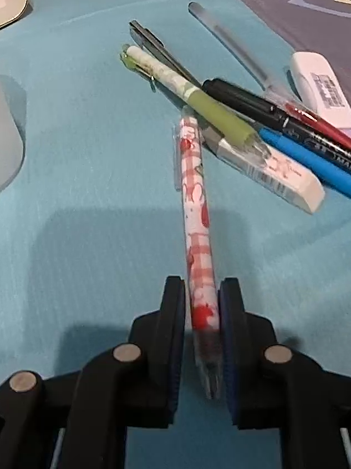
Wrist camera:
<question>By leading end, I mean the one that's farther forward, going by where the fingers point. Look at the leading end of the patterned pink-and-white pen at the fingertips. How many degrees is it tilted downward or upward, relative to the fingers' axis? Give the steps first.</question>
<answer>Ends: upper (186, 106); lower (212, 398)
Axis, lower to upper (right, down, forward): [-0.04, -0.88, 0.47]
Fingers: [0.07, -0.35, 0.93]
Result: 42 deg up</answer>
